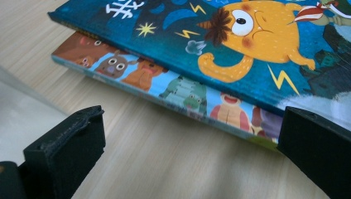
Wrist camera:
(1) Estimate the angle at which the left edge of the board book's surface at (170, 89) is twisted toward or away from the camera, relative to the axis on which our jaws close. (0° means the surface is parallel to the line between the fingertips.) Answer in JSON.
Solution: {"direction": "away", "degrees": 3}
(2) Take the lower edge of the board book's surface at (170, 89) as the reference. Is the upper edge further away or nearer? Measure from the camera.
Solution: Further away.
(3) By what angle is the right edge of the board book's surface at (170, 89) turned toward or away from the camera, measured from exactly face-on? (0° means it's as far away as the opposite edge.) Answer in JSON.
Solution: {"direction": "toward", "degrees": 6}
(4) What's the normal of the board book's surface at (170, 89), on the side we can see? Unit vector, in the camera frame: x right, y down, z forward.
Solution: [-0.06, -0.49, -0.87]
